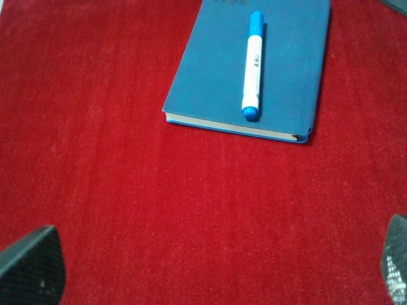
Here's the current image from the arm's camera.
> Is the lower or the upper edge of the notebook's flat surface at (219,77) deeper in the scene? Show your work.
Normal (right, down, forward): (-0.07, -0.49, -0.87)
Result: Upper.
